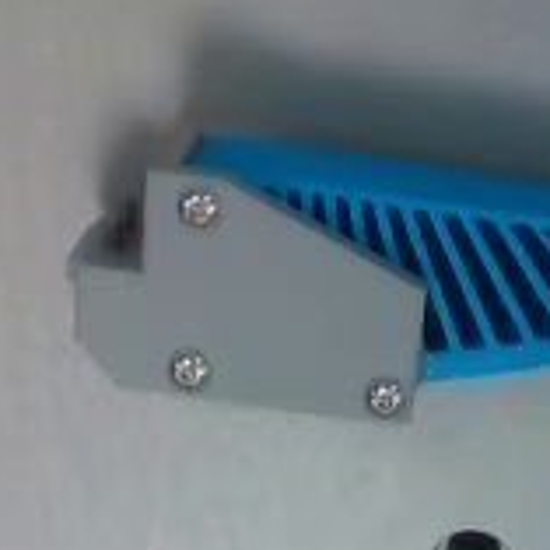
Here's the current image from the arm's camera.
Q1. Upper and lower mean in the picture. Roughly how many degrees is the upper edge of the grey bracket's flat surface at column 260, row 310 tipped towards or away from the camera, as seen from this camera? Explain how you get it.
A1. Normal (right, down, forward): [-0.11, 0.28, -0.95]
Result: Towards by 18 deg

